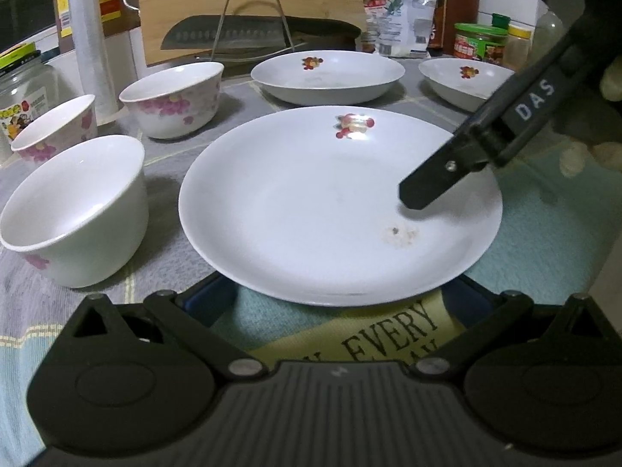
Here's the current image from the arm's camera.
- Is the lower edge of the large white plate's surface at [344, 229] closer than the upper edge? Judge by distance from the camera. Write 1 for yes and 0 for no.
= 1
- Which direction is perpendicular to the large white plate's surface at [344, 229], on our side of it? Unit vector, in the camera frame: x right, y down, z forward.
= (-0.04, -0.70, -0.71)
